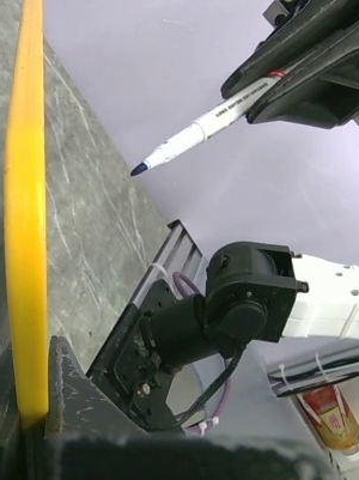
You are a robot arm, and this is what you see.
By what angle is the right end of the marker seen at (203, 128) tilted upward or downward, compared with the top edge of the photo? Upward by 34 degrees
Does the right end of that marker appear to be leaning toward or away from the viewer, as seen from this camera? Away from the viewer
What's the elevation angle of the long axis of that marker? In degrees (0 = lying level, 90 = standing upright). 48 degrees
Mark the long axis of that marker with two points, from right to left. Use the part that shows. (285, 73) and (131, 176)
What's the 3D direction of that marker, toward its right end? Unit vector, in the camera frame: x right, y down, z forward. (0.74, -0.54, 0.39)
